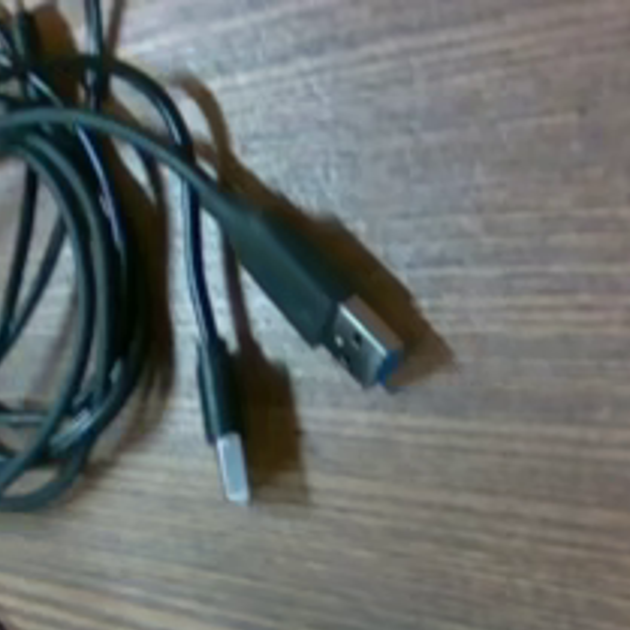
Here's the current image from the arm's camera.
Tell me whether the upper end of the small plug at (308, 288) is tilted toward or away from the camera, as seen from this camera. away
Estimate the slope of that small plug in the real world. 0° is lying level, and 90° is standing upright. 4 degrees
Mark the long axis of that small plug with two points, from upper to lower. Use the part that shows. (225, 201) and (391, 375)
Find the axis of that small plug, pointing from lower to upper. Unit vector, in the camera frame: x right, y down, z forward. x=-0.64, y=-0.69, z=0.34
